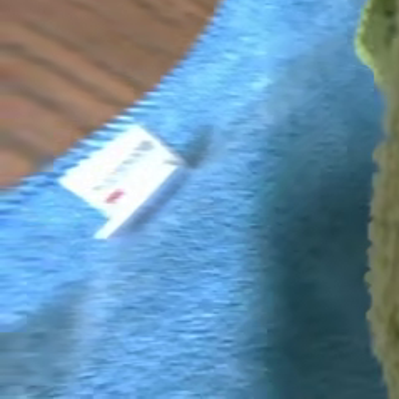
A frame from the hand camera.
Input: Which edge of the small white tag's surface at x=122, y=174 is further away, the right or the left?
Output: the left edge
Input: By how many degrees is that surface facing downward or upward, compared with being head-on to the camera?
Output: upward by 3°
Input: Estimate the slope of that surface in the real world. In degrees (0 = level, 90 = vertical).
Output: 1°
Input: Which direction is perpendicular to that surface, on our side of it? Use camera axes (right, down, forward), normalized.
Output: (-0.09, -0.01, -1.00)
